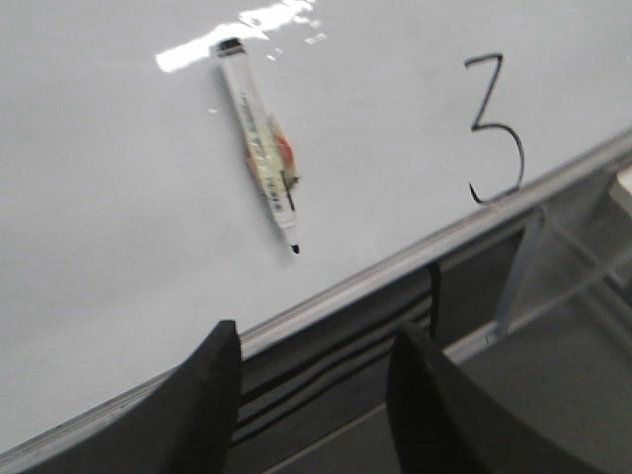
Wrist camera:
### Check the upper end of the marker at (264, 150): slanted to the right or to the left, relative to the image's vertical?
left

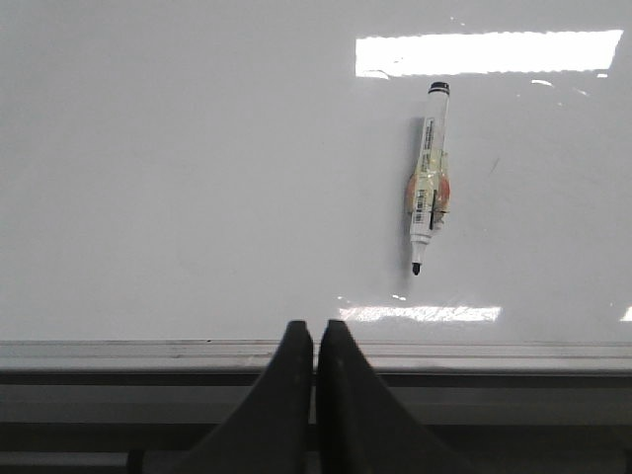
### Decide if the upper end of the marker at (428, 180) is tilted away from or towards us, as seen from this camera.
away

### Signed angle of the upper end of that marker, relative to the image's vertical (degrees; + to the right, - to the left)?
7

